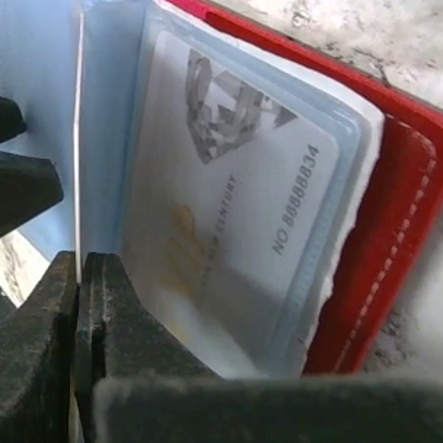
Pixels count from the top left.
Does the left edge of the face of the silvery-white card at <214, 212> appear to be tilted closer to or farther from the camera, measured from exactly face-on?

Farther from the camera

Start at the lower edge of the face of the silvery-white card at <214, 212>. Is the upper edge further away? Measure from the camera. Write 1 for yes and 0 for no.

0

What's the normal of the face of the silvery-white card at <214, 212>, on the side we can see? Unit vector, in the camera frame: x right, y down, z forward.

x=-0.75, y=0.23, z=-0.61

